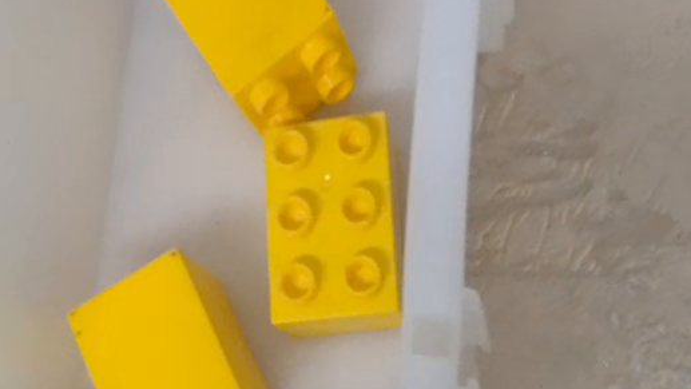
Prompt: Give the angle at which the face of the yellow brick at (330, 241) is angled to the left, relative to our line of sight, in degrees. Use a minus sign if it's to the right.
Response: 13

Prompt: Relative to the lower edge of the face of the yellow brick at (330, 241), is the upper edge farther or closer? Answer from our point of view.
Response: farther

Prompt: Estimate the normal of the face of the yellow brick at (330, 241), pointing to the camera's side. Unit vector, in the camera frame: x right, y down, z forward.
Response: [-0.21, -0.30, -0.93]

